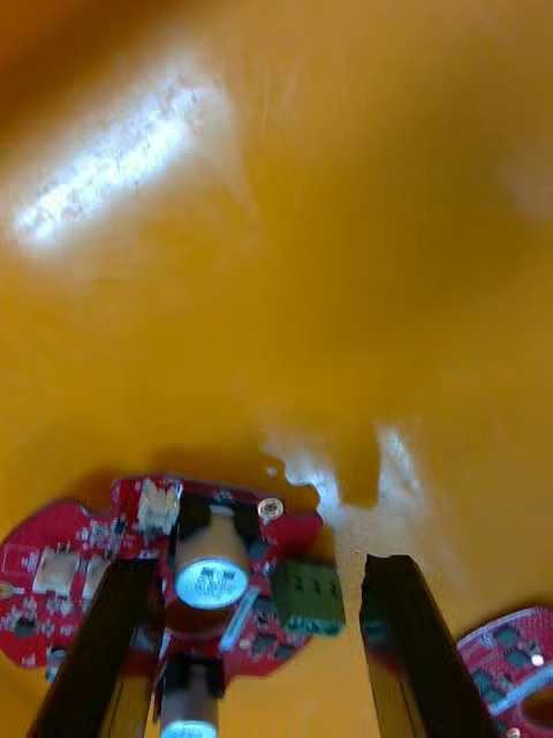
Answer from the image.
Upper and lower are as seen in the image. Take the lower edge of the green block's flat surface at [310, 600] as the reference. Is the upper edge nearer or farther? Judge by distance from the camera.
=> Farther.
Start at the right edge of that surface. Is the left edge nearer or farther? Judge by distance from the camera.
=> Nearer.
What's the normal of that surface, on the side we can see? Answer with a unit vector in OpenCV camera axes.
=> [0.37, -0.70, -0.61]
